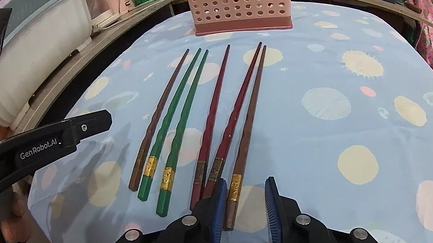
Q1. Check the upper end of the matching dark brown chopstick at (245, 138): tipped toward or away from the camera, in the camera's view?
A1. away

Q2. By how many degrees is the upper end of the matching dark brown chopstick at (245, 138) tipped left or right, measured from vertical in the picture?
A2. right by 12 deg

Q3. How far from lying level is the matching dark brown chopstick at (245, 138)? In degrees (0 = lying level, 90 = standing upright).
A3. 1 deg

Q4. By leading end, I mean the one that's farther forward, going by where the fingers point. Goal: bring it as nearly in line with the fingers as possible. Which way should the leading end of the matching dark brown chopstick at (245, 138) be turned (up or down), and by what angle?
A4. turn it down by 38 deg

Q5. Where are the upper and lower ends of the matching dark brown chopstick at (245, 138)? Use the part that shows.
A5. (265, 45) and (226, 230)

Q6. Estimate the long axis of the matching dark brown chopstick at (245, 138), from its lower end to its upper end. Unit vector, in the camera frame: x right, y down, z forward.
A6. [0.26, -0.74, 0.62]

